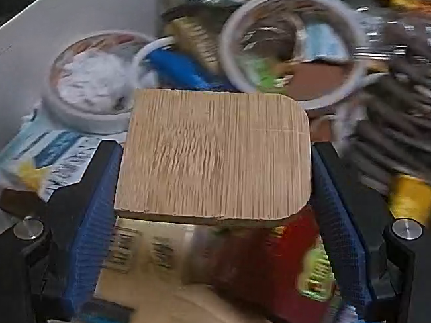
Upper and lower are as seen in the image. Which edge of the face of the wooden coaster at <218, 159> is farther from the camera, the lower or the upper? The upper edge.
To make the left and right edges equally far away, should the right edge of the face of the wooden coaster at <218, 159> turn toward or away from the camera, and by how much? Turn it 1 degree away from the camera.
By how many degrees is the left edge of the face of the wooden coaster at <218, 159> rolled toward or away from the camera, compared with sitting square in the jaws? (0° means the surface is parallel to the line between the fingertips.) 2 degrees away from the camera.
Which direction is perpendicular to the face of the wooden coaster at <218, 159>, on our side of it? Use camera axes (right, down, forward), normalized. (-0.02, -0.42, -0.91)
